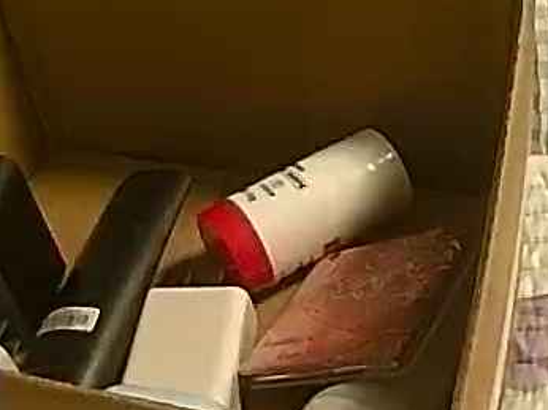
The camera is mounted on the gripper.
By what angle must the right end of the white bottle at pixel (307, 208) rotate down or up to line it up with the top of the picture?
turn it 28 degrees down
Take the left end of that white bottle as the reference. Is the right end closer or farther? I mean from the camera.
farther
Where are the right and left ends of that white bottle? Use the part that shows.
(400, 158) and (214, 258)
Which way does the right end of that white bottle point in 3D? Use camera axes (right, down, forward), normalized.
[0.86, -0.45, 0.25]
